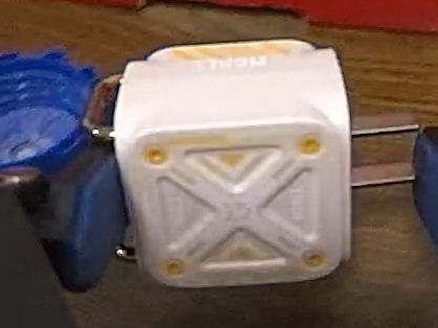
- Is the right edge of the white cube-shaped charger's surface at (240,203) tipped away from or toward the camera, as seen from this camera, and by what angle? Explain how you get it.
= Normal (right, down, forward): [0.01, 0.52, -0.85]
Result: Away by 2 degrees.
